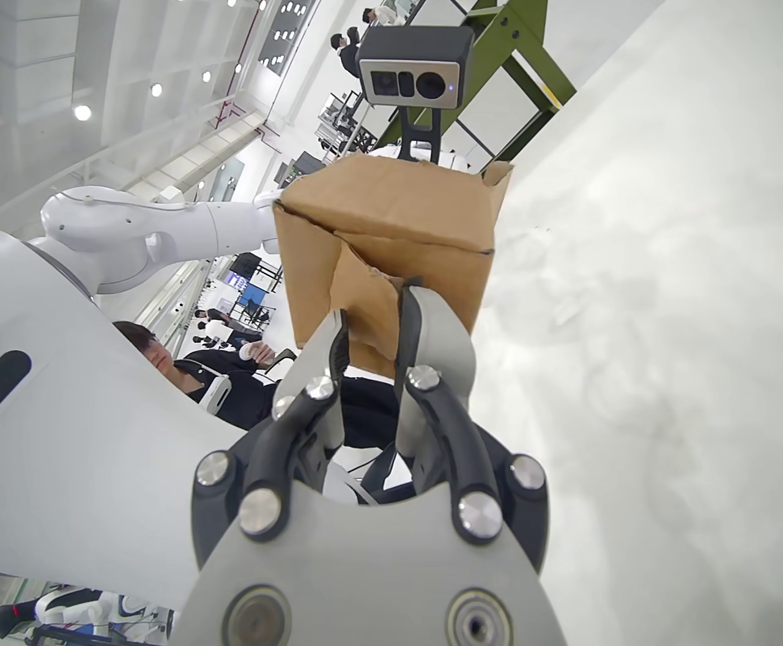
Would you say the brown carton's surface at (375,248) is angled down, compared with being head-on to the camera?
yes
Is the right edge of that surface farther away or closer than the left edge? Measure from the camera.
closer
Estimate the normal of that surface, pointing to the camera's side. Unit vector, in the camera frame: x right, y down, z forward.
[-0.20, 0.52, -0.83]
